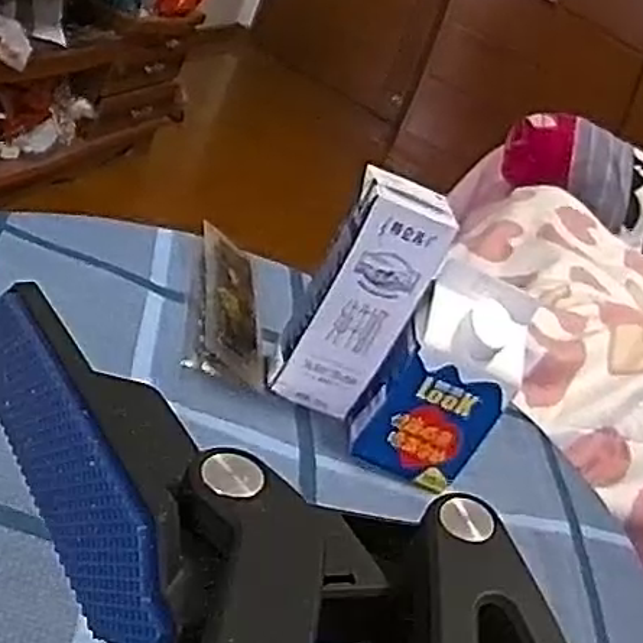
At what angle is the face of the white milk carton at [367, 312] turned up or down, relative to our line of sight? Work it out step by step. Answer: Normal (right, down, forward): x=0.08, y=0.51, z=-0.86
Result: 30 deg down
